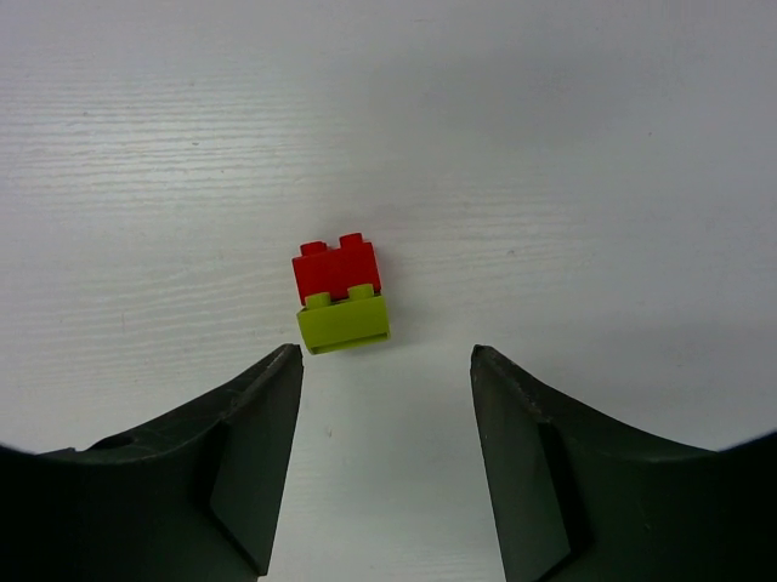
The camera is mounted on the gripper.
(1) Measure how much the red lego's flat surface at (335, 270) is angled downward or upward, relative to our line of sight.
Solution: upward by 4 degrees
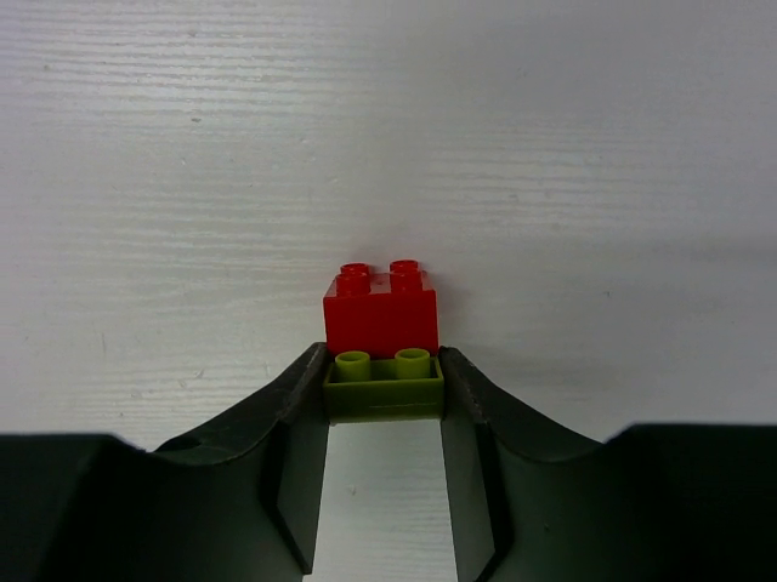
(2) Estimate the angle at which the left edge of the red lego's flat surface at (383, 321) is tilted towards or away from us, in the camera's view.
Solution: away from us by 2 degrees
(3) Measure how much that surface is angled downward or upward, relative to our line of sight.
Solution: downward by 14 degrees
